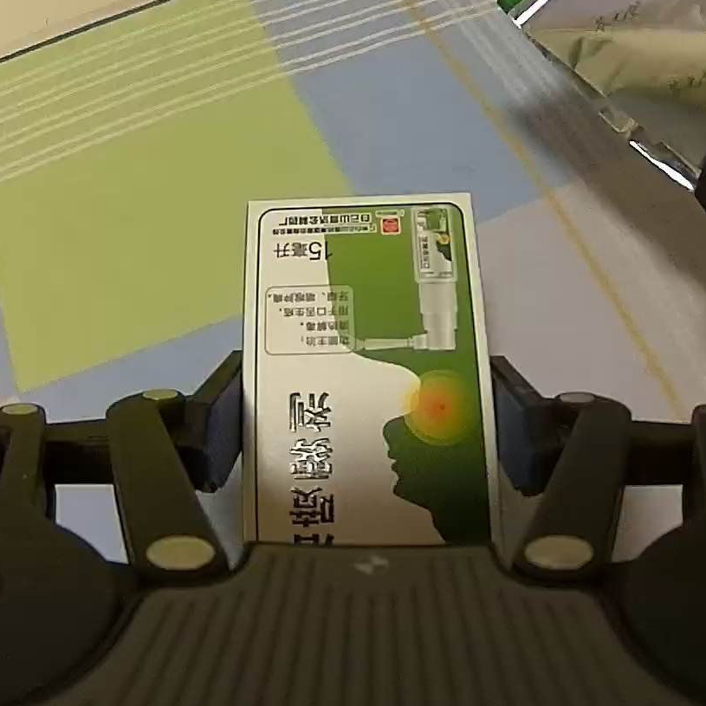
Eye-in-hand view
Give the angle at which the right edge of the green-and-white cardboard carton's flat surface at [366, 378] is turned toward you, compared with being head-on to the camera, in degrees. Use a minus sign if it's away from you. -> 0
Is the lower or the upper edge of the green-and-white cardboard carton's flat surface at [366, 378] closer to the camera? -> lower
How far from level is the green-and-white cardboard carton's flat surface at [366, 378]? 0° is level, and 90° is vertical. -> 2°
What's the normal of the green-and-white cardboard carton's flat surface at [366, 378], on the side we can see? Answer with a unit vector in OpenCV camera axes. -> [-0.02, -0.26, -0.97]
